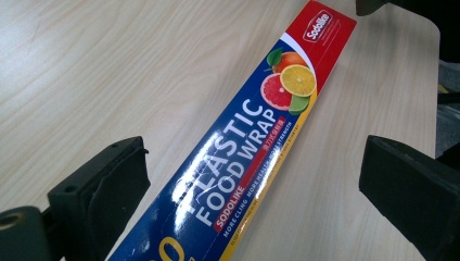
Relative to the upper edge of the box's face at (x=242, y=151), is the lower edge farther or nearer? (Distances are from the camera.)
nearer

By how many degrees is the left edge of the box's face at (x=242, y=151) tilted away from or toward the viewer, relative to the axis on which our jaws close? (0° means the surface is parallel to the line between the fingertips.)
6 degrees toward the viewer

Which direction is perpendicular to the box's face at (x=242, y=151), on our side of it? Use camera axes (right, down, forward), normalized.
(0.11, -0.43, -0.90)

